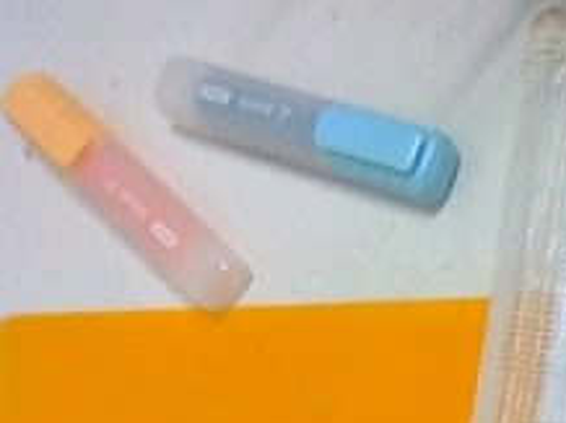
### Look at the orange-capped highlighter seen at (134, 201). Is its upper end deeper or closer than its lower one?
Deeper.

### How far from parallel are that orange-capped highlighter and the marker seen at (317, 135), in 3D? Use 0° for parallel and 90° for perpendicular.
24 degrees.

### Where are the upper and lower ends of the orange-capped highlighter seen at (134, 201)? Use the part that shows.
(16, 79) and (232, 304)

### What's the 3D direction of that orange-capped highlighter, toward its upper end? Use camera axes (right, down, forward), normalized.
[-0.52, -0.57, 0.64]

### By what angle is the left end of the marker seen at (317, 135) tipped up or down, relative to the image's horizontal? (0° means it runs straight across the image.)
17 degrees up.

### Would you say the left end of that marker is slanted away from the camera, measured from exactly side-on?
Yes.

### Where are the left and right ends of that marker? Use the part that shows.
(157, 84) and (456, 179)

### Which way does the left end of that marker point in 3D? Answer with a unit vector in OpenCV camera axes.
[-0.67, -0.18, 0.72]

